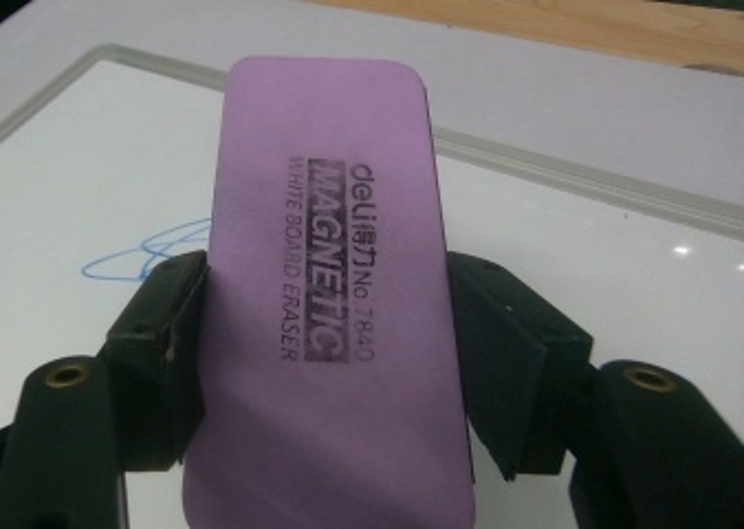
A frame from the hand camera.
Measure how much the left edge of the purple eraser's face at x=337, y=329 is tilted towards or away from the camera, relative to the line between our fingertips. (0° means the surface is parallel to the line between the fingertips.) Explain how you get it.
Normal (right, down, forward): x=0.15, y=-0.36, z=-0.92
Line between the fingertips: x=0.98, y=0.01, z=0.20
Result: 3° away
